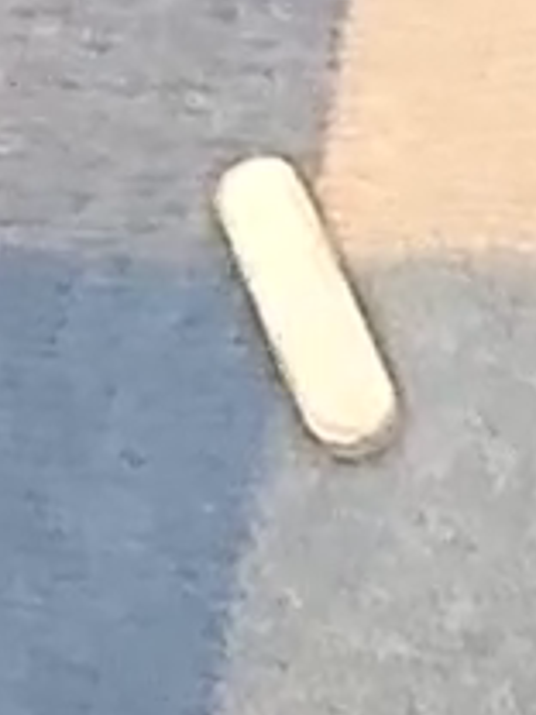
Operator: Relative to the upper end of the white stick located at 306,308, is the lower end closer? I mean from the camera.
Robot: Yes.
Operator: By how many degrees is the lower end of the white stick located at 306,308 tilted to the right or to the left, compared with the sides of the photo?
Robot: 23° to the right.
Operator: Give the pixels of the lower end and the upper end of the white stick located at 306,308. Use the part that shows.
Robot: 369,458 and 243,158
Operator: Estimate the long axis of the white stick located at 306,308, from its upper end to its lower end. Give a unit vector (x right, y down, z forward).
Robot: [0.33, 0.81, -0.48]
